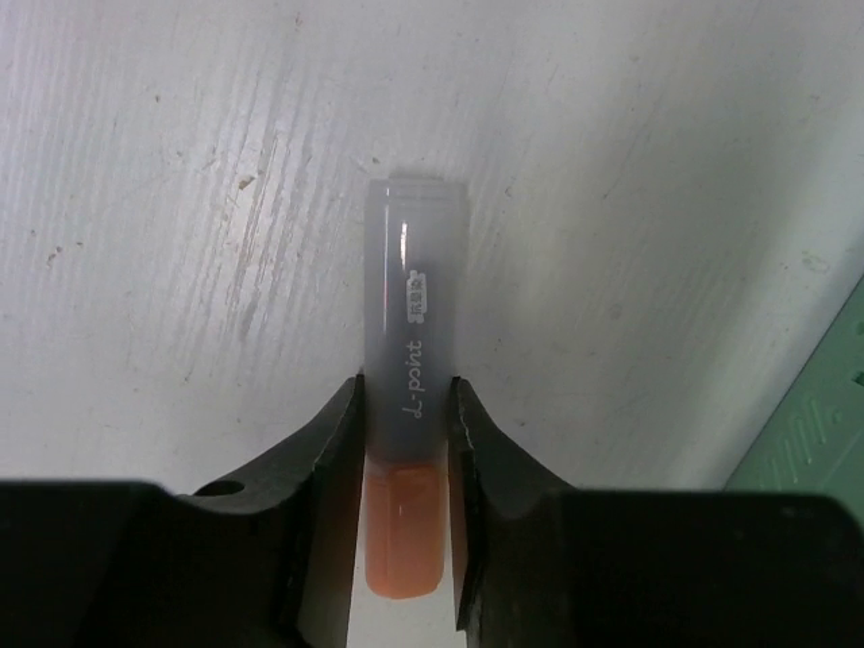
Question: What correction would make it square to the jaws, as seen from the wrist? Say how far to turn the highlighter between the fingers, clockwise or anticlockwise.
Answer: Turn it 1° anticlockwise

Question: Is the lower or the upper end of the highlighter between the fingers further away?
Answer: Lower

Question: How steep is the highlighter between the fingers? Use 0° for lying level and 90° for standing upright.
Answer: 6°

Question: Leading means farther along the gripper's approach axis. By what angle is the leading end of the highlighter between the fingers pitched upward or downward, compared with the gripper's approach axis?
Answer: 49° up

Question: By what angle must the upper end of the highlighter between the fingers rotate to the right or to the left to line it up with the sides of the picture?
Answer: Turn it 1° left

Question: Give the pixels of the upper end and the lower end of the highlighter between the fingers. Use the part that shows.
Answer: x=412, y=179 and x=407, y=598

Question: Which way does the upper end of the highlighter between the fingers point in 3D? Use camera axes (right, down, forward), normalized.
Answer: x=0.02, y=-0.99, z=-0.16

